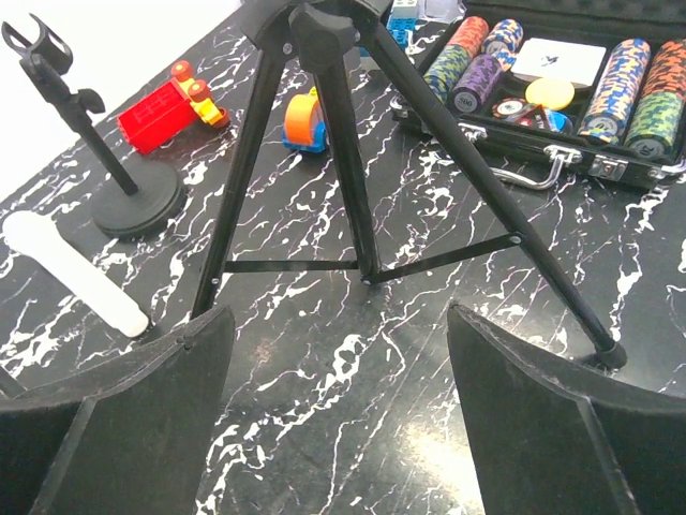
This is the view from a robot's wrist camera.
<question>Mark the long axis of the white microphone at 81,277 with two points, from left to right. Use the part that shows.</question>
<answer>9,214 and 143,331</answer>
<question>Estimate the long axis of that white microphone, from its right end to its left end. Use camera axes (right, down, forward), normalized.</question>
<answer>x=-0.80, y=-0.46, z=0.39</answer>
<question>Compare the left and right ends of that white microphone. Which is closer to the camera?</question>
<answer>Right</answer>
